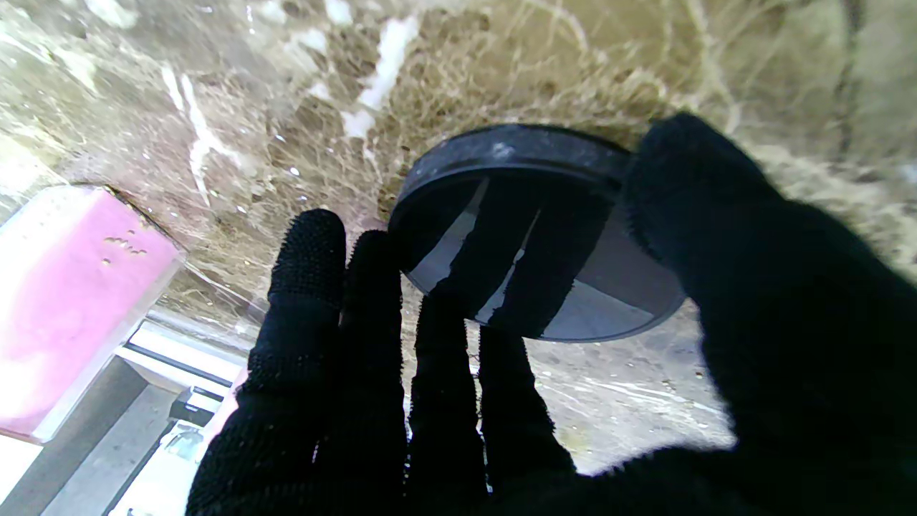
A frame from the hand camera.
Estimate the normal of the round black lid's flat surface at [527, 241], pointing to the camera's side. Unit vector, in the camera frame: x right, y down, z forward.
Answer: (-0.25, 0.75, -0.61)
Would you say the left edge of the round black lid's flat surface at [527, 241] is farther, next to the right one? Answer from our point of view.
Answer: Yep.
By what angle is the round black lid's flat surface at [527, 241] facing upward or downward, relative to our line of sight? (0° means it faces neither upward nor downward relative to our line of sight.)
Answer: Downward by 47°.
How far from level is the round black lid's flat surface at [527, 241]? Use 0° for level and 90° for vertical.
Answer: 4°.
